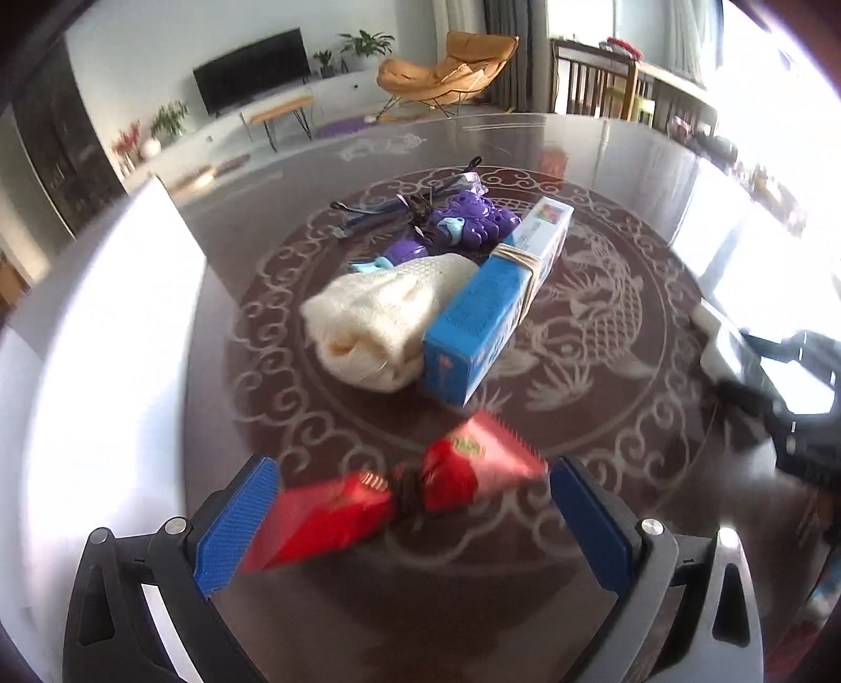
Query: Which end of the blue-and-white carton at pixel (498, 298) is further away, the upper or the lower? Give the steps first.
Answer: Ends: lower (429, 394); upper (564, 201)
Axis, upper to lower (right, down, forward): [-0.57, 0.71, -0.42]
Result: Upper
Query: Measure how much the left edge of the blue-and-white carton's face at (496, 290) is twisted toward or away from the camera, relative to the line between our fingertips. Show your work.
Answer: Normal (right, down, forward): [-0.05, -0.59, -0.81]
Line between the fingertips: [1.00, 0.01, 0.04]
Result: Away by 5°
